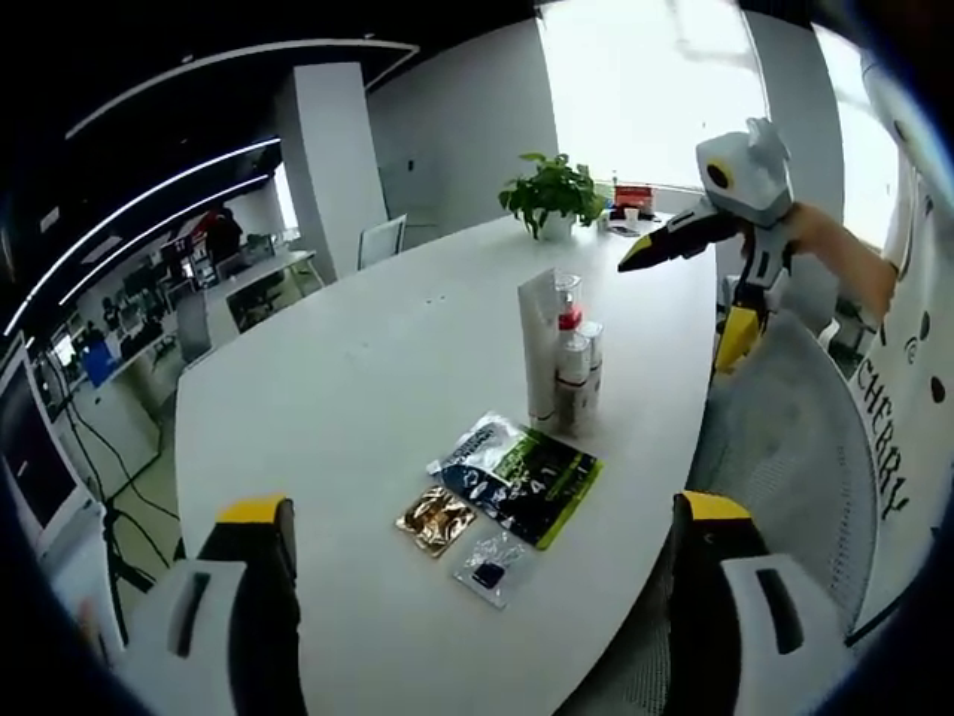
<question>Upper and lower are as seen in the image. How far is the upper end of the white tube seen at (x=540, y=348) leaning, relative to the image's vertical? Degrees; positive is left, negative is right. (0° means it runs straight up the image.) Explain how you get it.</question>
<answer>Ends: upper (x=538, y=269); lower (x=540, y=427)
Result: 1</answer>
